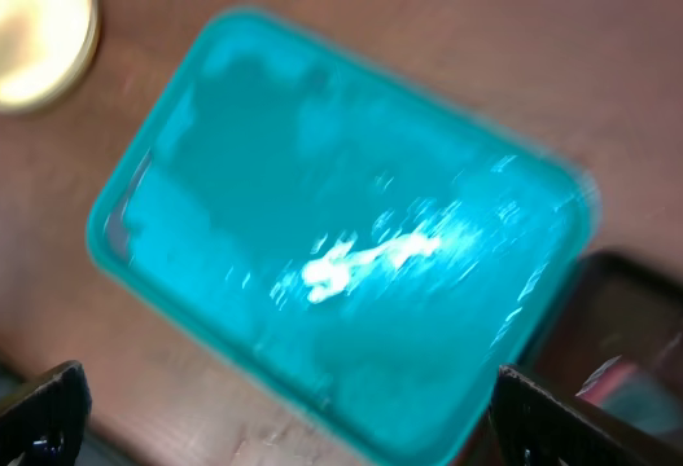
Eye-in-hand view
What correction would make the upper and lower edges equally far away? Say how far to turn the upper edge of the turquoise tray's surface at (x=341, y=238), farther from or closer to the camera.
turn it 7 degrees closer to the camera
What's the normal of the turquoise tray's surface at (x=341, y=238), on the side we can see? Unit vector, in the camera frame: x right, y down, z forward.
(-0.06, -0.13, -0.99)
